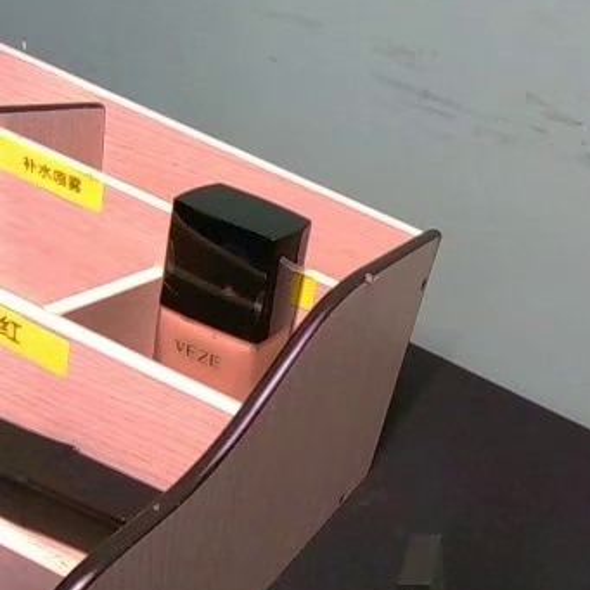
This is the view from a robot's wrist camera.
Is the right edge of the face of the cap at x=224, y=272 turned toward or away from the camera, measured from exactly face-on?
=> toward the camera
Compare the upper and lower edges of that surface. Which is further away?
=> the lower edge
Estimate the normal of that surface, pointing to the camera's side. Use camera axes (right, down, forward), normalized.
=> (-0.43, 0.34, -0.84)
